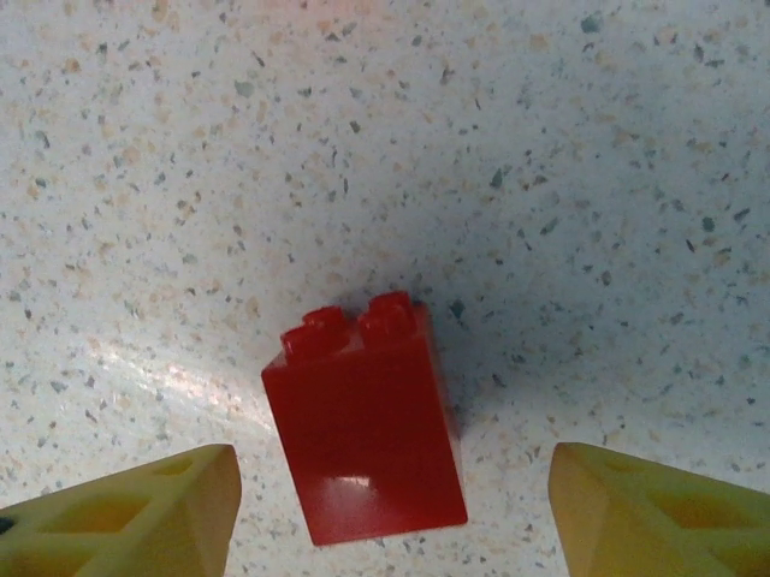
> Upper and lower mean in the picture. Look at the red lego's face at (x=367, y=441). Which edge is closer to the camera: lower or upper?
The upper edge.
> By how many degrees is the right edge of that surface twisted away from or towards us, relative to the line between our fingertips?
4° towards us.
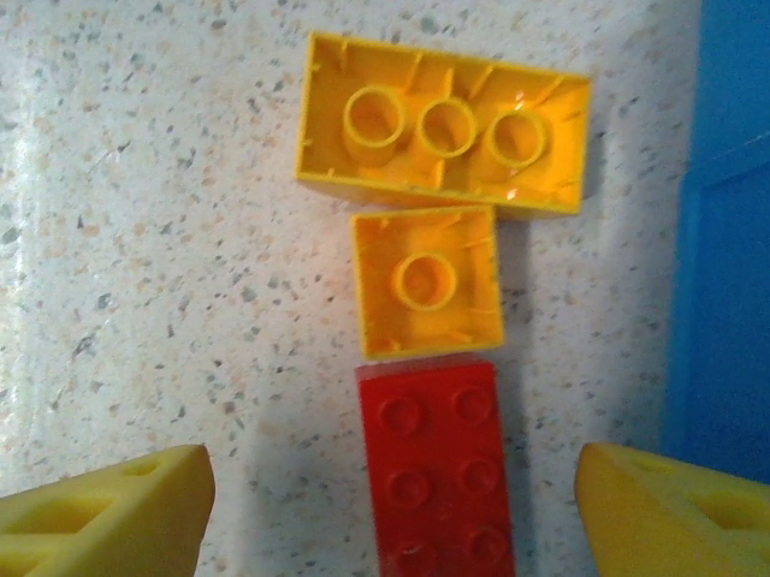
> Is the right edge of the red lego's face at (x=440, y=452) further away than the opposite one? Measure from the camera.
Yes.
